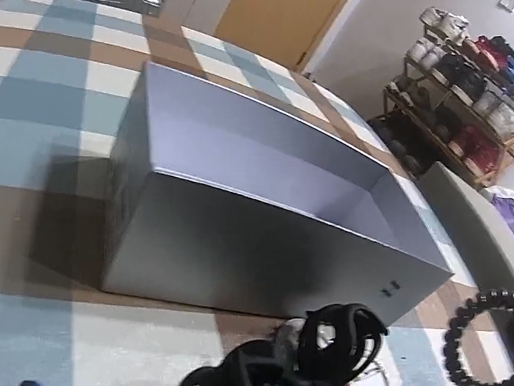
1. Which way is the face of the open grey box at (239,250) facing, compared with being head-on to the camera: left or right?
Right.
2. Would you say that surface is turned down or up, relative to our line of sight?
Down.
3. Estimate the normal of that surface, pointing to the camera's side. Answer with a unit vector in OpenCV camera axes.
(0.24, 0.64, -0.73)
